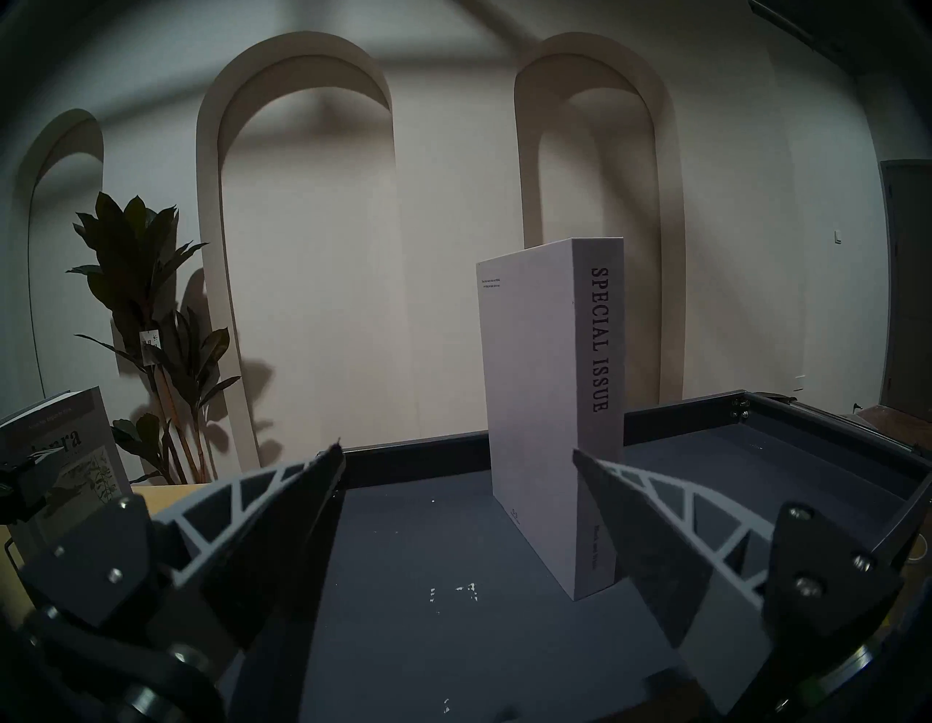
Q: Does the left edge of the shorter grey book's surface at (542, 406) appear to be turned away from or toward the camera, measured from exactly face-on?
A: Away from the camera.
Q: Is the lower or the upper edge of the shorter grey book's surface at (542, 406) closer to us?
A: The upper edge.
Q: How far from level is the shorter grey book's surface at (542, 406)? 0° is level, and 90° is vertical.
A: 88°.
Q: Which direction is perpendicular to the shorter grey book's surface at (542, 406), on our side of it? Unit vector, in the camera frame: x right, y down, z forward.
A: x=-0.94, y=0.16, z=-0.29
